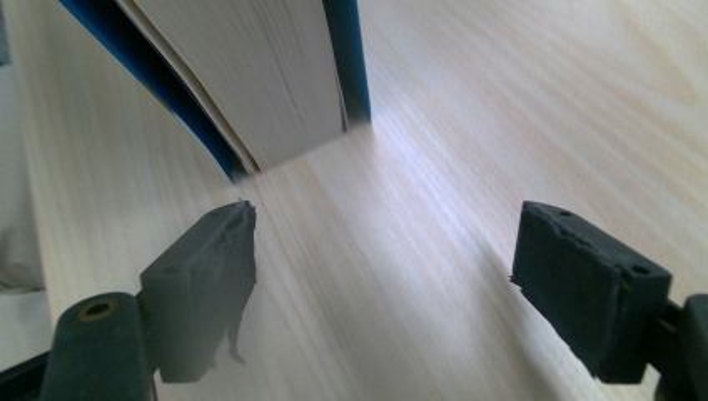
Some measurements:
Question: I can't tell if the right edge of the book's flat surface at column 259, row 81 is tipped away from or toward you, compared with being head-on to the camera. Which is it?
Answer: away

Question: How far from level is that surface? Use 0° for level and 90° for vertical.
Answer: 88 deg

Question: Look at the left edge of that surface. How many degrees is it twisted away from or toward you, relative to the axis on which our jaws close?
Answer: toward by 27 deg

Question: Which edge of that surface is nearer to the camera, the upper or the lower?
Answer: upper

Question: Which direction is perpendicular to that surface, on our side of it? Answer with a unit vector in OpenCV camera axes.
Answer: (0.45, 0.78, -0.43)

